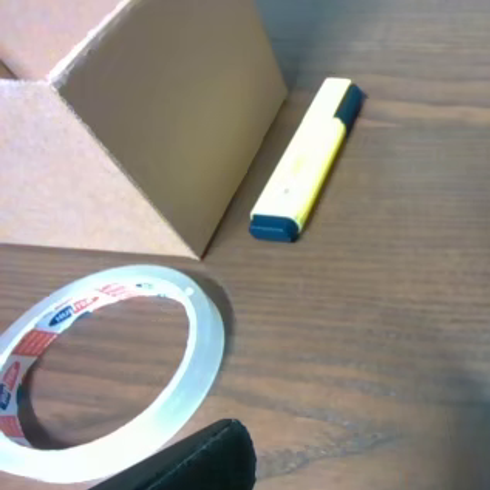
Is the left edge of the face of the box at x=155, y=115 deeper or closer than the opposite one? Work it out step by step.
Normal (right, down, forward): x=0.84, y=0.11, z=-0.54
Result: closer
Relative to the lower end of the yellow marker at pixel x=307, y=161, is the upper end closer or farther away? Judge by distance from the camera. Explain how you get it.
Ends: upper x=350, y=81; lower x=265, y=241
Axis, lower to upper (right, down, forward): x=0.40, y=-0.79, z=0.46
Result: farther away
